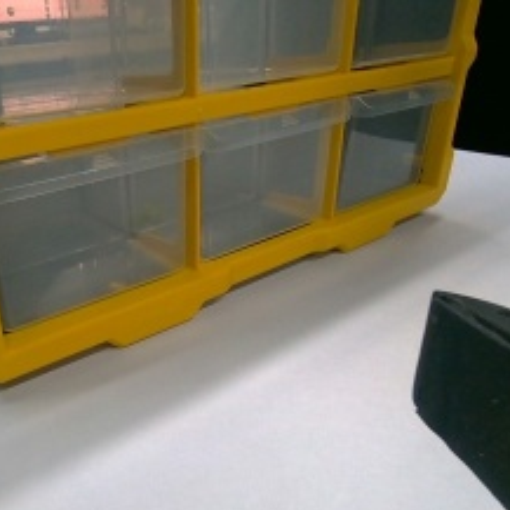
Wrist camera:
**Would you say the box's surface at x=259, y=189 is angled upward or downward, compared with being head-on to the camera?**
Downward

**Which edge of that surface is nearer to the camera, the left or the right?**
The left edge

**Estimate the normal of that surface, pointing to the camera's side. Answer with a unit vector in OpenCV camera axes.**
x=0.72, y=0.31, z=-0.62

